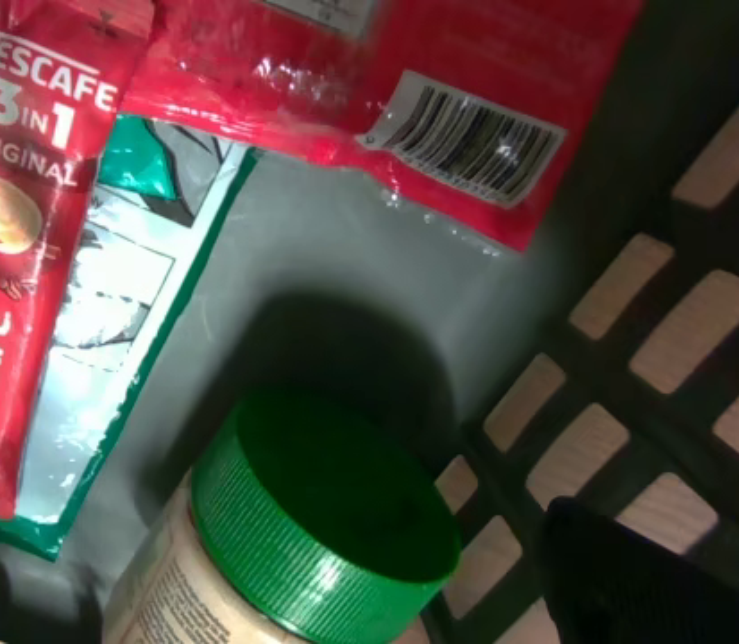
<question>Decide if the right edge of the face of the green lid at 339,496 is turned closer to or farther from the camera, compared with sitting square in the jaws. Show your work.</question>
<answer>Normal (right, down, forward): [0.54, -0.75, -0.37]
Line between the fingertips: [0.98, 0.01, 0.20]
Result: Farther.</answer>
